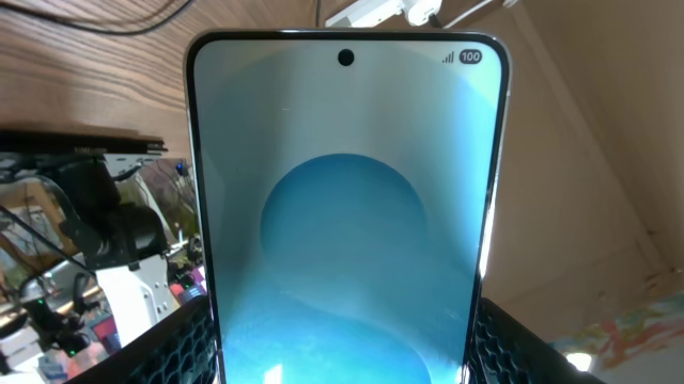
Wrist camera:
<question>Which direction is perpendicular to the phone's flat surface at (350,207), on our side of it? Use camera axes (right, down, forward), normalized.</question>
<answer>x=-0.02, y=0.27, z=-0.96</answer>
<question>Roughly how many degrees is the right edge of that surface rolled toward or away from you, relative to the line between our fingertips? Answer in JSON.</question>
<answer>{"direction": "toward", "degrees": 1}</answer>
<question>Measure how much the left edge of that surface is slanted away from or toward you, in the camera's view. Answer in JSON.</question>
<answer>{"direction": "none", "degrees": 0}</answer>
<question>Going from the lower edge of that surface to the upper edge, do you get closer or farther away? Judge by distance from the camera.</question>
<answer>closer</answer>
